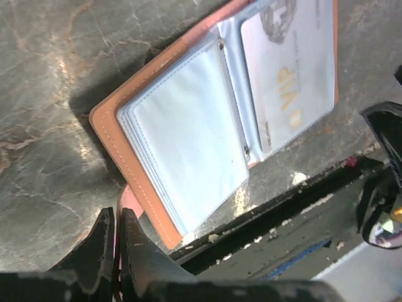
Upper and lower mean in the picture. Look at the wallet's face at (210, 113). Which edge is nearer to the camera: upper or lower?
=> The upper edge.
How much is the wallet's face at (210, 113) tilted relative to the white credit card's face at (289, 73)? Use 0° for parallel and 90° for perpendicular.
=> 2 degrees.
